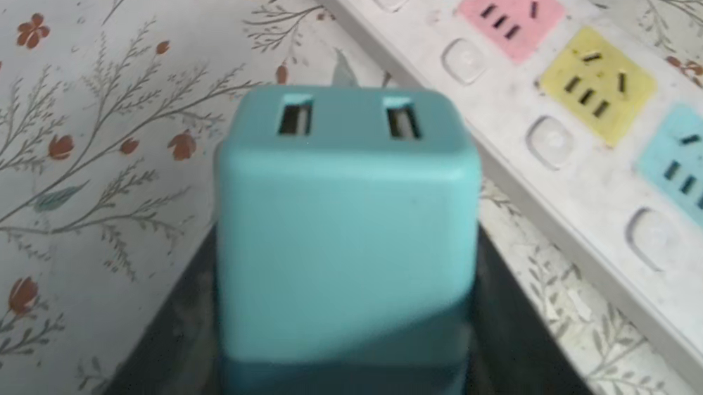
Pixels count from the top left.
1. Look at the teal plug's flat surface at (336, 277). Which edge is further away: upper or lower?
lower
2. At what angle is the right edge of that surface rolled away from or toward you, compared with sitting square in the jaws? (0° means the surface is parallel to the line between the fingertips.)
1° away
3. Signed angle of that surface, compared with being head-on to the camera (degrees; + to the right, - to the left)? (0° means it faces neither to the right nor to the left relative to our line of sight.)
1
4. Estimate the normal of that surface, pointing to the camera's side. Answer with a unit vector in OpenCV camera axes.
x=0.04, y=0.49, z=-0.87
